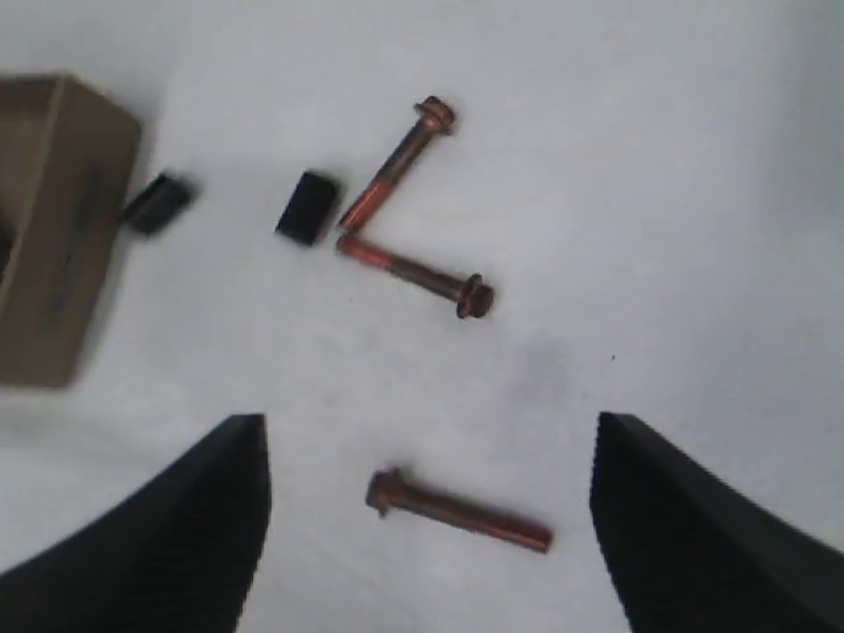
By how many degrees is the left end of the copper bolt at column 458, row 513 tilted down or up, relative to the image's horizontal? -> 17 deg up
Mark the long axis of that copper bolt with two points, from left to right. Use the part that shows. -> column 369, row 485 and column 550, row 542
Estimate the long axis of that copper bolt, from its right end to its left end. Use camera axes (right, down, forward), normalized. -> (-0.95, -0.24, 0.17)
